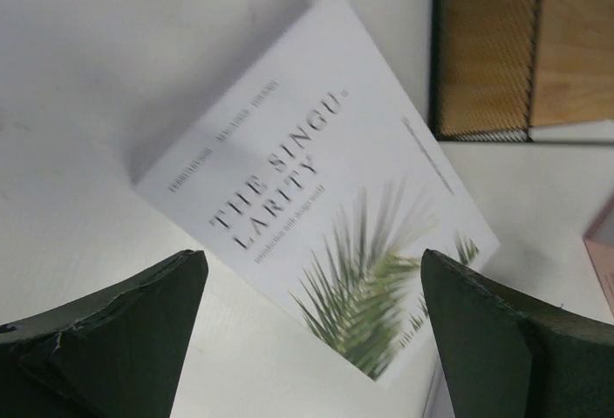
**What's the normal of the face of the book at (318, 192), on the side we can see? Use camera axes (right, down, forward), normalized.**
[0.43, 0.19, -0.88]

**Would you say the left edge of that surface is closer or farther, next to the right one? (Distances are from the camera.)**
closer

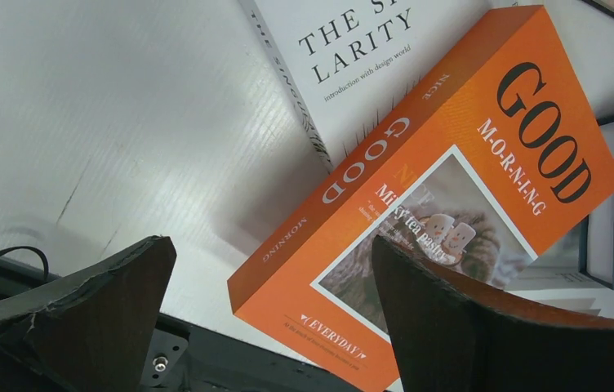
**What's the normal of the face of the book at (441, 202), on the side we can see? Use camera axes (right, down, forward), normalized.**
[0.30, 0.37, -0.88]

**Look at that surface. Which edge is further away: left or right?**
right

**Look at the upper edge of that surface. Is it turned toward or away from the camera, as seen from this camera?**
toward

